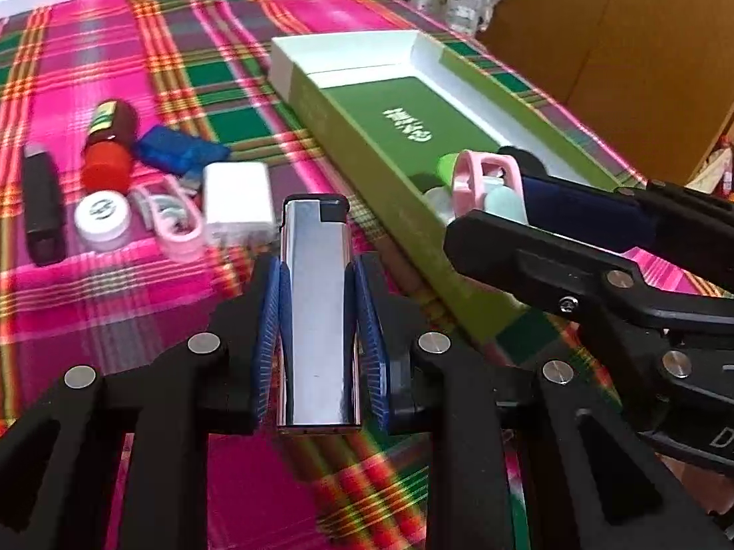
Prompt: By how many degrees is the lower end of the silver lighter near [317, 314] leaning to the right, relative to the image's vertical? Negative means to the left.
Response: 2

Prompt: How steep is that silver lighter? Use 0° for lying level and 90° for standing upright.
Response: 3°.

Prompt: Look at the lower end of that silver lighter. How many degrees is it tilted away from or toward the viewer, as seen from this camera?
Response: 27° toward the viewer.

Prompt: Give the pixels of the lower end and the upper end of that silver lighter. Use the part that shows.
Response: [321, 432] and [312, 194]

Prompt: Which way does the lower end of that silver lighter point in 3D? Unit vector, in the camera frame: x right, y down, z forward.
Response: (0.11, 0.86, -0.50)

